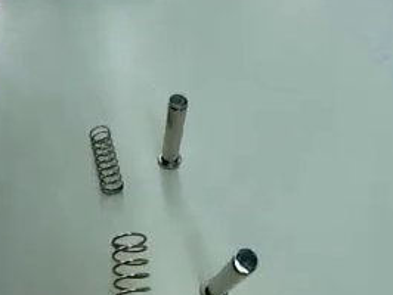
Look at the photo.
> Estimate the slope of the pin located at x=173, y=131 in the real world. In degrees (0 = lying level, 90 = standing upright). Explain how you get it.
Ends: upper x=179, y=94; lower x=168, y=168
Axis, lower to upper (right, down, forward): (0.16, -0.63, -0.76)
Up: (0.17, -0.63, -0.76)
Result: 89 degrees
